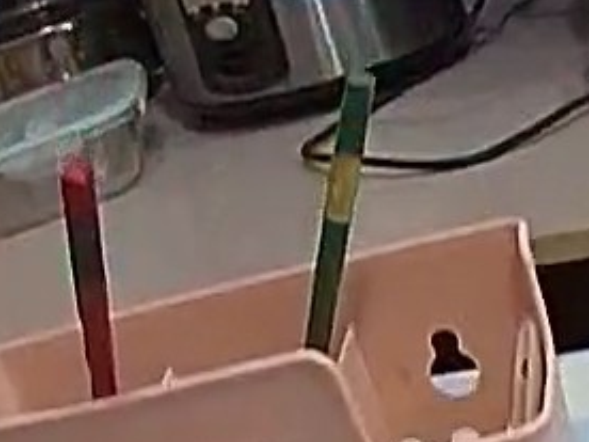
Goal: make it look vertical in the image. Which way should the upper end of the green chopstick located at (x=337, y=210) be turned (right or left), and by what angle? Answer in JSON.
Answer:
{"turn": "left", "degrees": 9}
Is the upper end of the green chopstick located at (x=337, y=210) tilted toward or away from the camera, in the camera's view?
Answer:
toward
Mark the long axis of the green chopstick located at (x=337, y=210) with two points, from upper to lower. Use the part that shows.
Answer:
(x=359, y=69) and (x=316, y=352)
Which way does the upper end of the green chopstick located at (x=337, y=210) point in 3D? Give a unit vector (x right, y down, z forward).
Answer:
(0.11, -0.87, -0.48)
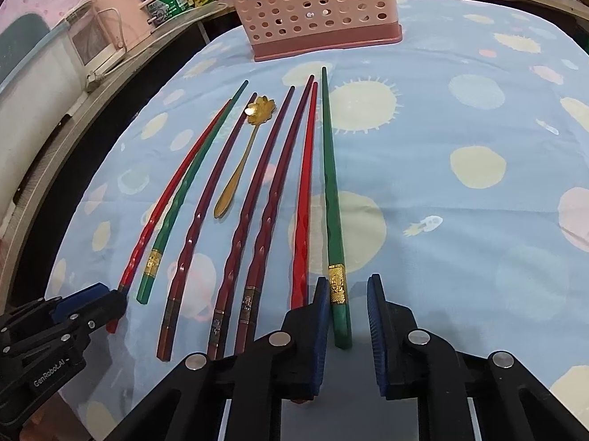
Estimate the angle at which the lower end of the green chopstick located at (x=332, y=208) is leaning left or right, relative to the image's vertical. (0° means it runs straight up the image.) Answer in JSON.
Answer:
{"direction": "right", "degrees": 4}
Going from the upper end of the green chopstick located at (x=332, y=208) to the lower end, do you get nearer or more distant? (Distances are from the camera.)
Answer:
nearer
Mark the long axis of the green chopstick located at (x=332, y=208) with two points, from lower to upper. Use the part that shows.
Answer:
(x=344, y=349) and (x=324, y=66)
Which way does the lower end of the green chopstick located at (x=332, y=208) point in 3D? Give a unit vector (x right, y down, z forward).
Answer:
(-0.01, 0.85, -0.53)
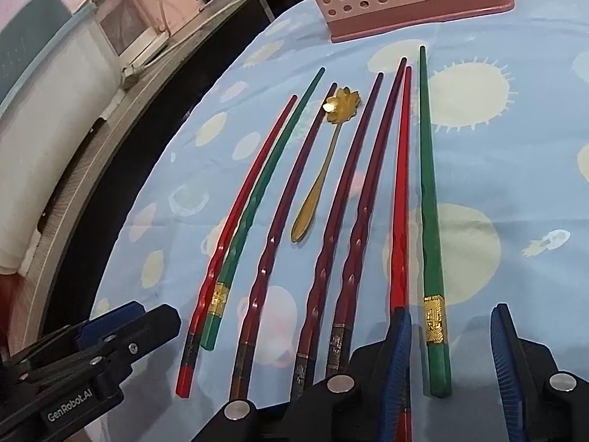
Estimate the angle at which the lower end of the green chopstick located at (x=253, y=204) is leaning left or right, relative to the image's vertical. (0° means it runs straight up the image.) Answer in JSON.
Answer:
{"direction": "left", "degrees": 23}
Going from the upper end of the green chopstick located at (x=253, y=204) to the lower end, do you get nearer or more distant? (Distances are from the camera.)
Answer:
nearer
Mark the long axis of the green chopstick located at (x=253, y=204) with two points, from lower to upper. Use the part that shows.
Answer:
(x=205, y=349) and (x=324, y=67)
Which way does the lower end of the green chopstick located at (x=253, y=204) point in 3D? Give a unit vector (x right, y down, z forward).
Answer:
(-0.31, 0.86, -0.41)
